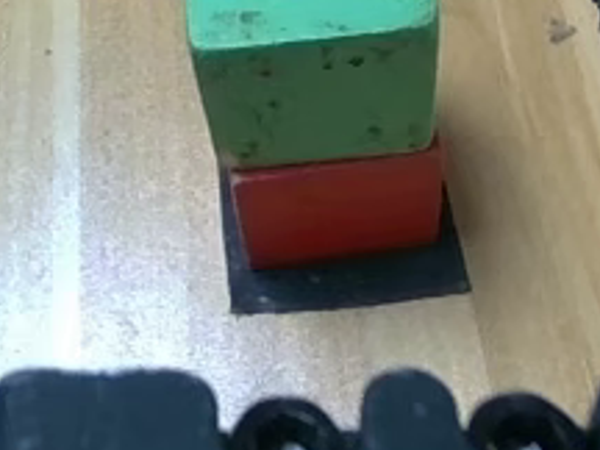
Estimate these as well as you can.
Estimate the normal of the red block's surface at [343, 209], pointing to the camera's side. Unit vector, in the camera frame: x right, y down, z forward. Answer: x=0.17, y=0.87, z=-0.47
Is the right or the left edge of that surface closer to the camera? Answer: The left edge.
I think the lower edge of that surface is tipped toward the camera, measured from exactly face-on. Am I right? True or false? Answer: False.
